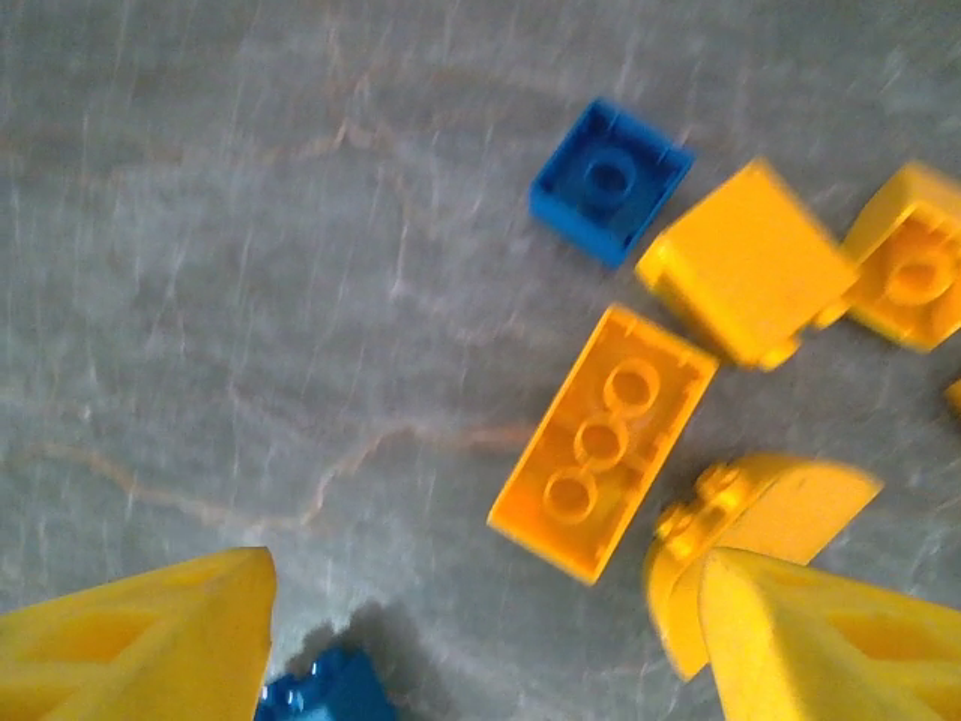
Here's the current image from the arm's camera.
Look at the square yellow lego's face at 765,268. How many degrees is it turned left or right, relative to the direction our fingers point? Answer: left by 7°
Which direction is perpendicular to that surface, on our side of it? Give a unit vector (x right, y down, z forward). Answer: (-0.11, -0.04, -0.99)
